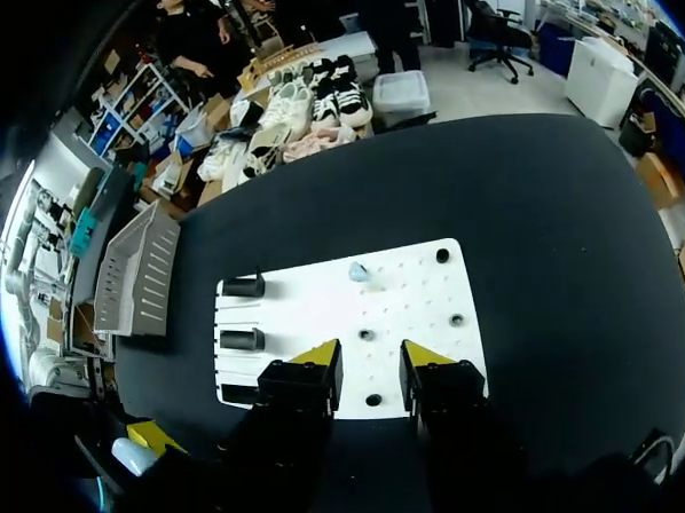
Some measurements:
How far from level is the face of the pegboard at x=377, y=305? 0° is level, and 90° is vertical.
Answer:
1 degree
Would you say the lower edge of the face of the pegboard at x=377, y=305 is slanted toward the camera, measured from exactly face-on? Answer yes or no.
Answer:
yes
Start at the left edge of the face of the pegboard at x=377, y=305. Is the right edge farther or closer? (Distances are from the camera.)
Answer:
closer
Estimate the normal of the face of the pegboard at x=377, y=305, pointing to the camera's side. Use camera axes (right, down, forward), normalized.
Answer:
(-0.33, -0.36, -0.87)
